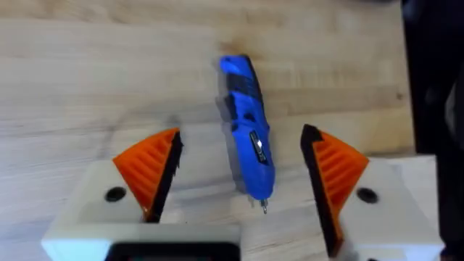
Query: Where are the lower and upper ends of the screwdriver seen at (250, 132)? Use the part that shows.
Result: (264, 213) and (236, 53)
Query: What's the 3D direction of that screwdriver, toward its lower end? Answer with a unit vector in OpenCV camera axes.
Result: x=0.17, y=0.99, z=-0.02
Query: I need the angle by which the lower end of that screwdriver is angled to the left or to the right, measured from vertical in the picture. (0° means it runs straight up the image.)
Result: 10 deg right
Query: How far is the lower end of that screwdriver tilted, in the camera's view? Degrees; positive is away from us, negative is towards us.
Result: 0
